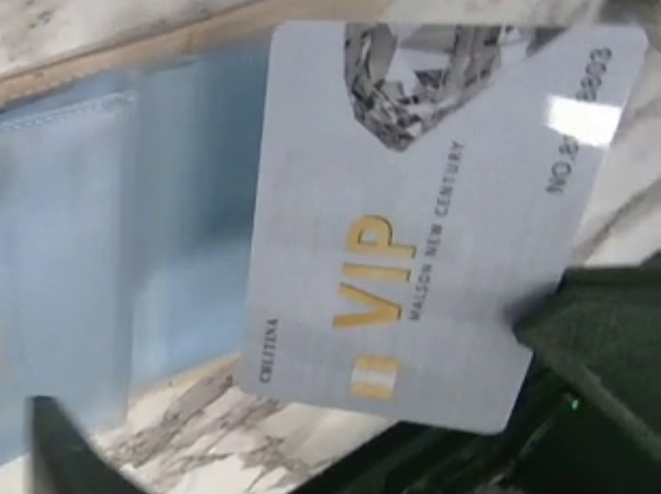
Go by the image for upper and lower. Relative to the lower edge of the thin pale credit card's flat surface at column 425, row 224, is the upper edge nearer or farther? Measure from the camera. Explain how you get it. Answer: Normal (right, down, forward): x=-0.03, y=0.50, z=-0.87
Result: nearer
